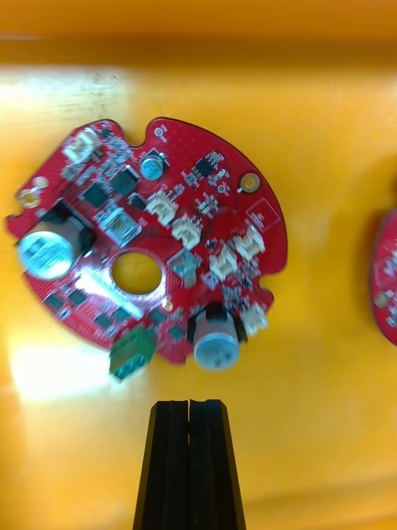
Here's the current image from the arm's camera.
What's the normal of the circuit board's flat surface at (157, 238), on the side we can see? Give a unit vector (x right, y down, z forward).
[0.06, 0.45, -0.89]
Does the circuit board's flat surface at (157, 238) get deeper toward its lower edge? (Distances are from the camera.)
yes
